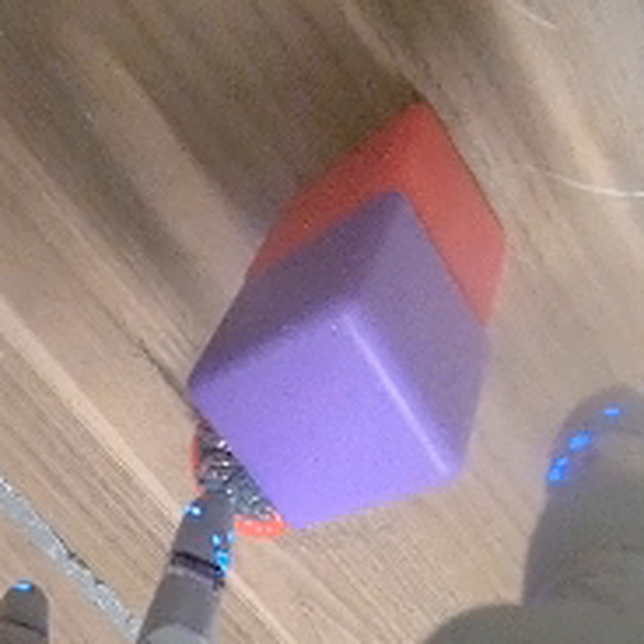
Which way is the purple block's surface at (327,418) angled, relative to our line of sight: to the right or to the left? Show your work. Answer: Normal (right, down, forward): x=-0.22, y=0.56, z=-0.80
Result: to the left
